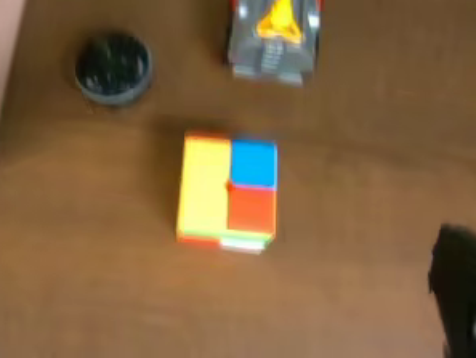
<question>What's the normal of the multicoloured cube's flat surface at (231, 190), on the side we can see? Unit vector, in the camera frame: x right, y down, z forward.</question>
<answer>(0.10, -0.20, -0.97)</answer>
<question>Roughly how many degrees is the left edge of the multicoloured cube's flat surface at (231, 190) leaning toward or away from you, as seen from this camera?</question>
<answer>toward by 5°</answer>
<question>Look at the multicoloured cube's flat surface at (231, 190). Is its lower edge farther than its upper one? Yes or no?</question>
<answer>no</answer>
